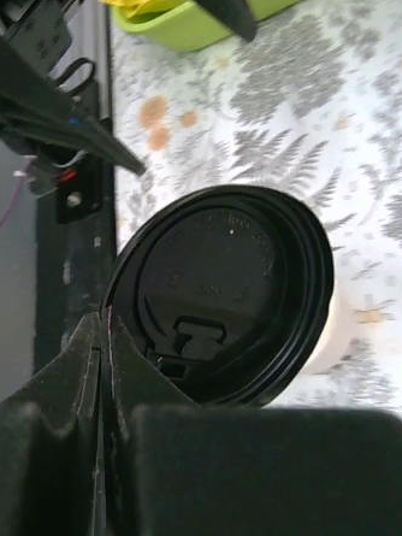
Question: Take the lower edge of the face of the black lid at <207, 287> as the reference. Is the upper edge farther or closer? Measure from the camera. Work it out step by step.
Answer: Normal (right, down, forward): [0.36, 0.21, -0.91]
Result: closer

